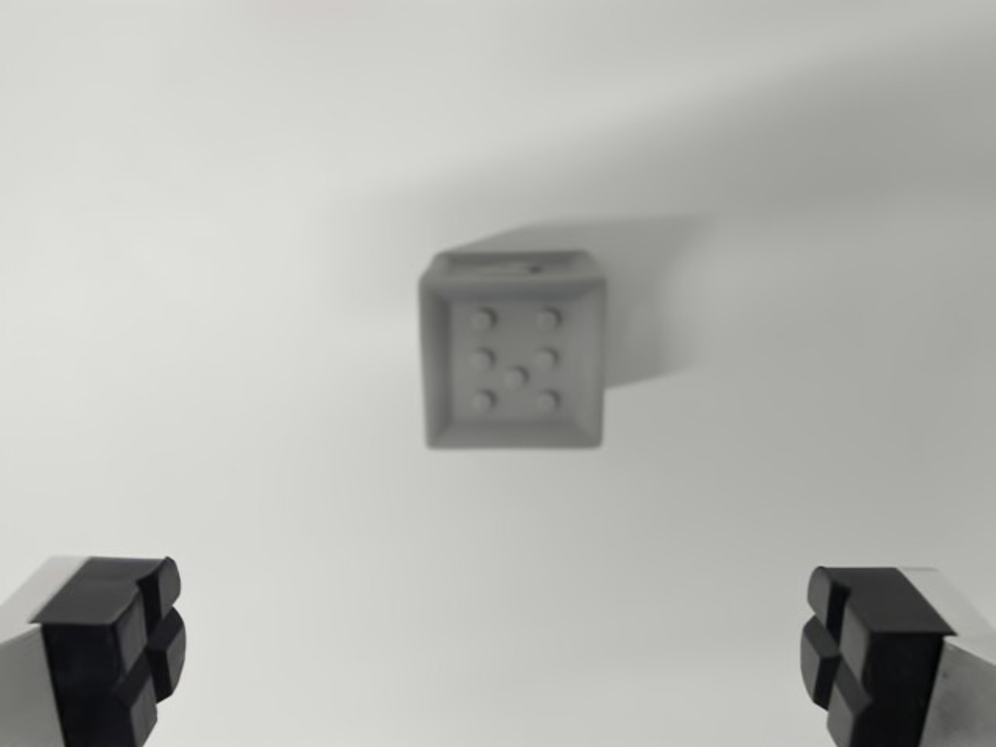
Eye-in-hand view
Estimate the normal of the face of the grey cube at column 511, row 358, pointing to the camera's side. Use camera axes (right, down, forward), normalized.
(0.00, 0.31, -0.95)

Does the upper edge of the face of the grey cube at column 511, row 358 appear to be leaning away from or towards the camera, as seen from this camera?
towards

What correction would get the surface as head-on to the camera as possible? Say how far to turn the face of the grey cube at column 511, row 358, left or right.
turn it left by 1°

